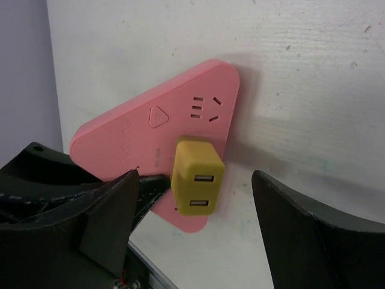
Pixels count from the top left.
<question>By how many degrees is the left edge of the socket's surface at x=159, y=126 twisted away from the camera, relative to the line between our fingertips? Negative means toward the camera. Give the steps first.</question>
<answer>Normal (right, down, forward): (0.15, 0.37, -0.92)
Line between the fingertips: (1.00, 0.00, -0.02)
Result: -10</answer>
